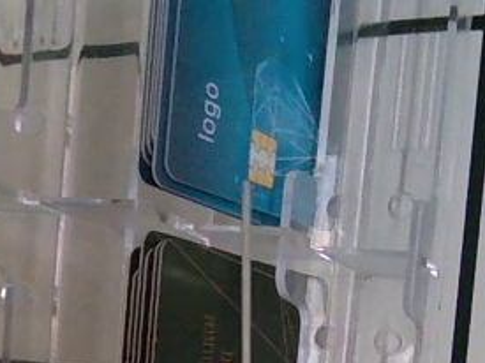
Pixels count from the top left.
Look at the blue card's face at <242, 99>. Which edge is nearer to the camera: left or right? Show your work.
Normal (right, down, forward): (0.72, -0.14, -0.68)
Result: the left edge
